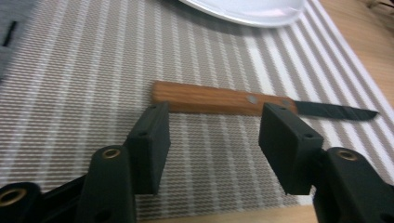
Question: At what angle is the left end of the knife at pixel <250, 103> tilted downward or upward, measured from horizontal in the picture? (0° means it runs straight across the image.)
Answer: Up by 5°

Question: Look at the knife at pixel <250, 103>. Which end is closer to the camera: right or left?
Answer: Left

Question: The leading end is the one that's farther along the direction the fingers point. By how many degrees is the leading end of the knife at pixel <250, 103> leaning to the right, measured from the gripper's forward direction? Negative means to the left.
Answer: 71

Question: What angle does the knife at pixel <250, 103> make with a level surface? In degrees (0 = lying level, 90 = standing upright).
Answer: 2°

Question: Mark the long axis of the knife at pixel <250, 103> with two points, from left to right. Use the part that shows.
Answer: <151, 95> and <377, 114>

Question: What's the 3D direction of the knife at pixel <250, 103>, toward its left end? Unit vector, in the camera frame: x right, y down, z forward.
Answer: x=-0.93, y=-0.06, z=-0.36

